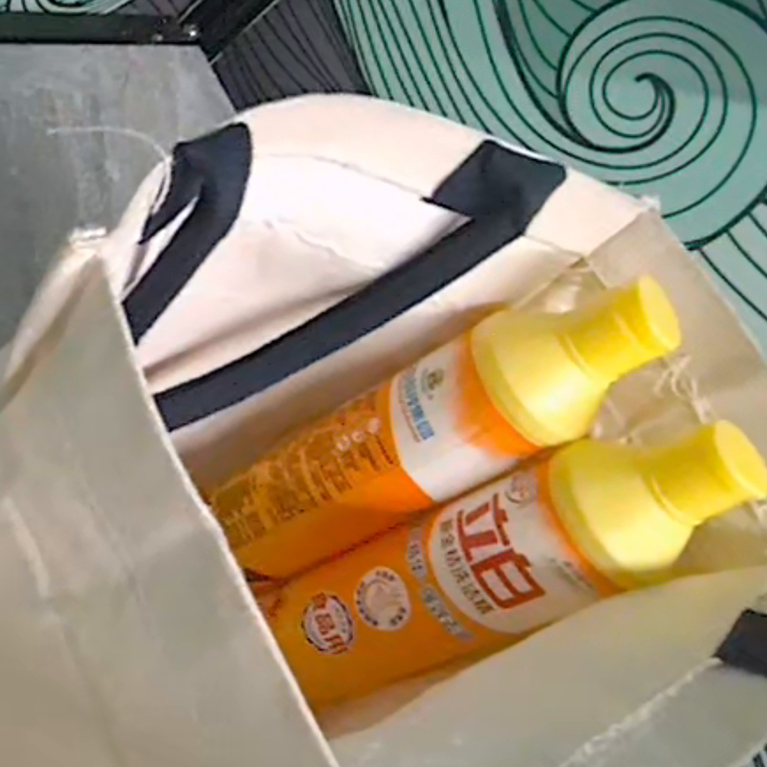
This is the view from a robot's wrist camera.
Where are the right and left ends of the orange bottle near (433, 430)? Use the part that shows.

(668, 300) and (229, 543)

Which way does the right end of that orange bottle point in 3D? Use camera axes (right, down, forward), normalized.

[0.79, -0.50, -0.35]

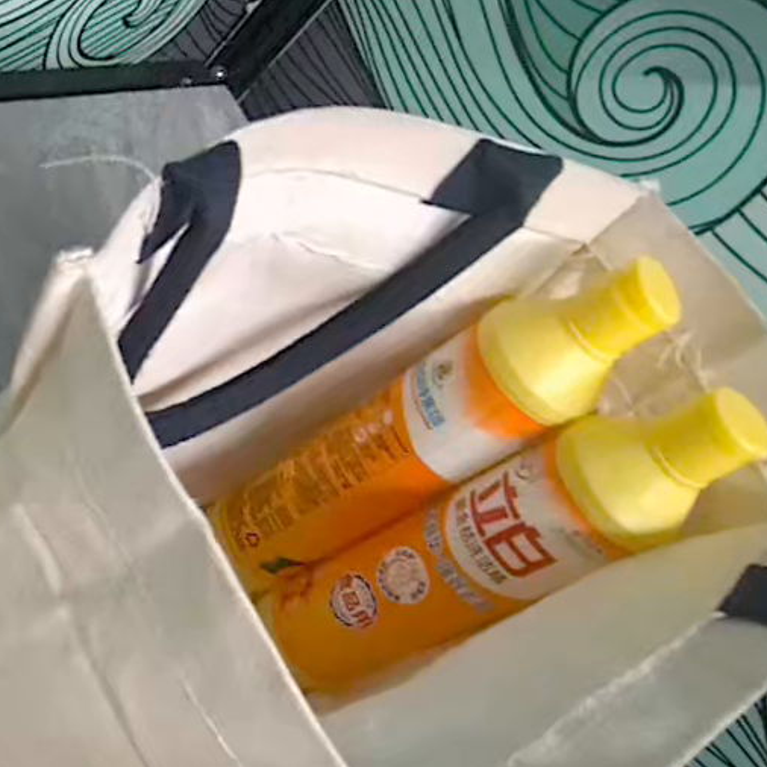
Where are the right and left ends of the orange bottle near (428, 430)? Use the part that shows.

(671, 277) and (228, 557)

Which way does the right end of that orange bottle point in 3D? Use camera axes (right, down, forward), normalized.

[0.74, -0.55, -0.39]

